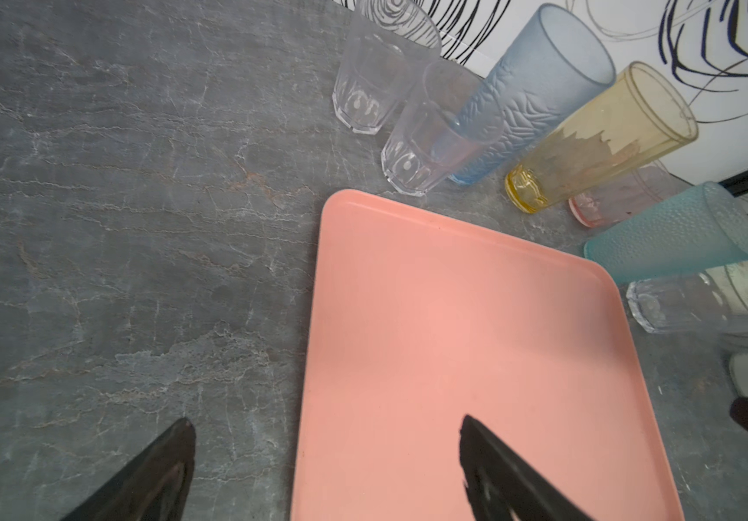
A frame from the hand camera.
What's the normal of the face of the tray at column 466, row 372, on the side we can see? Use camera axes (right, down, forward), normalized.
x=0.45, y=-0.35, z=-0.82
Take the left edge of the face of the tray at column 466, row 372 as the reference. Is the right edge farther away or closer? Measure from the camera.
farther away
